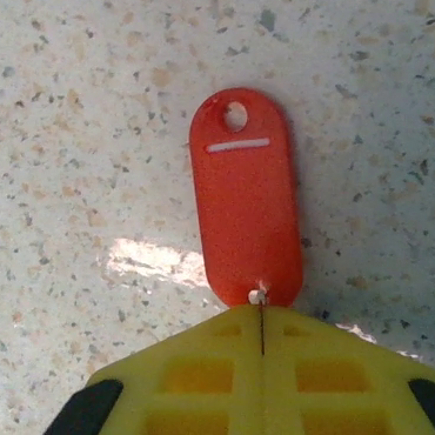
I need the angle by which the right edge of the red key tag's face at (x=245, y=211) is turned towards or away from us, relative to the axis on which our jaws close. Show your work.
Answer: Normal (right, down, forward): (-0.29, 0.30, -0.91)
Line between the fingertips: (1.00, 0.00, -0.10)
Result: Towards by 12 deg
